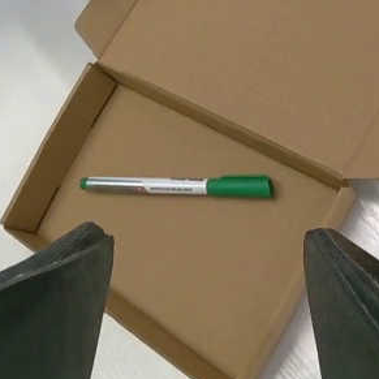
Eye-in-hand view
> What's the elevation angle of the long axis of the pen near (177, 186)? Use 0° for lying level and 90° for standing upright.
2 degrees.
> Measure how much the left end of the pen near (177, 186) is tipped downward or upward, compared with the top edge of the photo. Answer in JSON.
{"direction": "none", "degrees": 0}
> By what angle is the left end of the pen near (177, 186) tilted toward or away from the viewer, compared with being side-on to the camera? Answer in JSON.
{"direction": "away", "degrees": 32}
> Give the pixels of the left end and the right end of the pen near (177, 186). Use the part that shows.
(80, 185) and (272, 186)
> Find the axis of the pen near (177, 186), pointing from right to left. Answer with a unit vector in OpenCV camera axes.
[-0.87, -0.01, 0.49]
